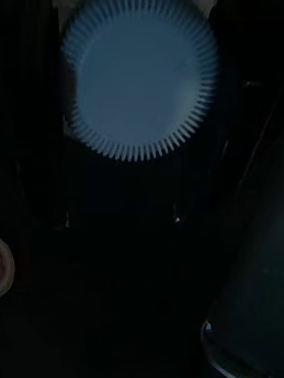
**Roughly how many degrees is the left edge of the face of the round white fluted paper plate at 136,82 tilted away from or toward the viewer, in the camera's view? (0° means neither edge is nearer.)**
0°

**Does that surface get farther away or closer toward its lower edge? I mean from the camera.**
Farther away

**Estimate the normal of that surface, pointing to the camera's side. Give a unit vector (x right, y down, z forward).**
x=0.00, y=0.52, z=-0.86

